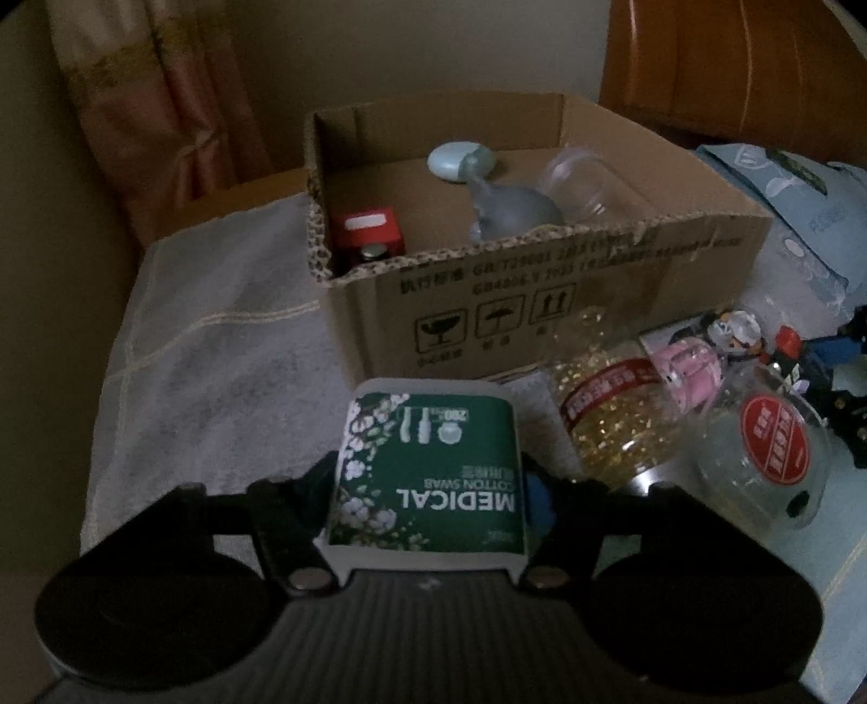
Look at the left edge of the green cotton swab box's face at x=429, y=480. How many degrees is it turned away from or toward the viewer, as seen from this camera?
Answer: Away from the viewer by 1°.
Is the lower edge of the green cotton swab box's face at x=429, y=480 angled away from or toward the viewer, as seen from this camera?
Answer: Toward the viewer.
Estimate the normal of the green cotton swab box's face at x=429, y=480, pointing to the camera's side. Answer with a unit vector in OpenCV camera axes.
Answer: [0.00, -0.63, -0.78]
